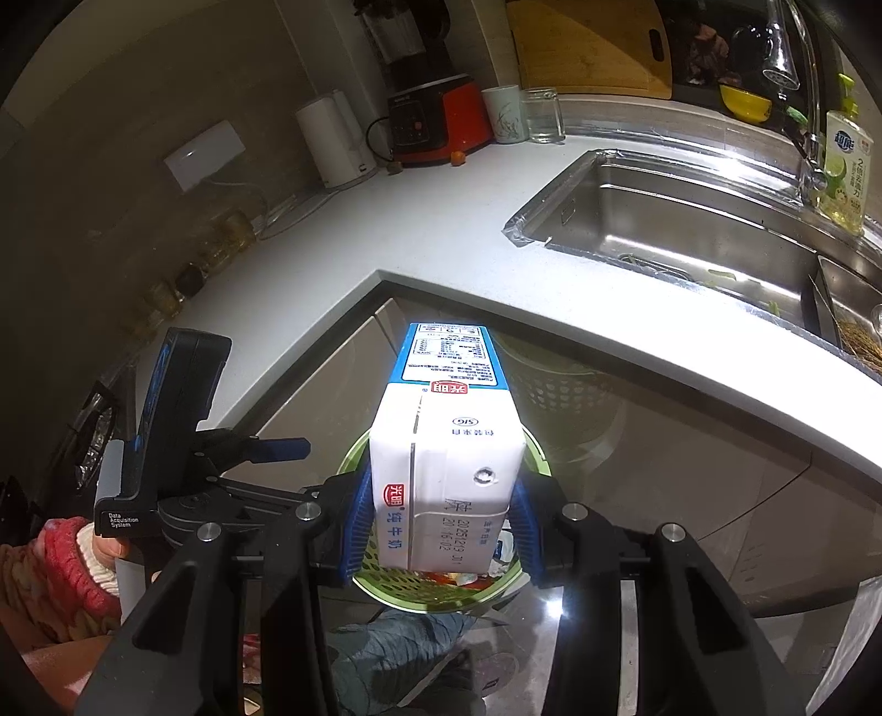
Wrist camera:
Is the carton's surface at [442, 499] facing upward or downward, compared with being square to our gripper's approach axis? Down.
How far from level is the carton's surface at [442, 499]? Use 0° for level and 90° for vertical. 65°.
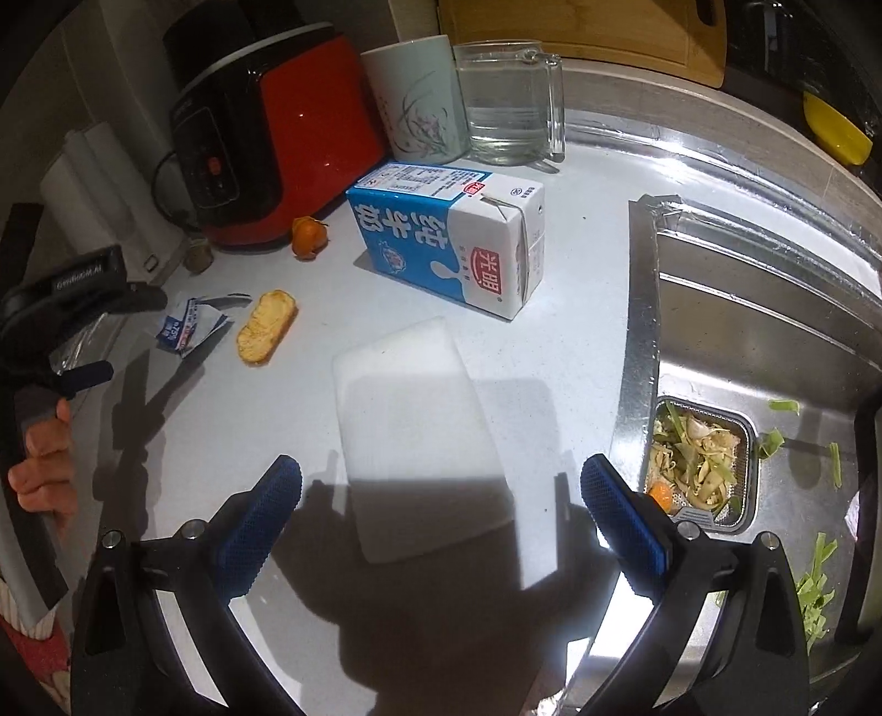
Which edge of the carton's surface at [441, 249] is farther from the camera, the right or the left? Left.
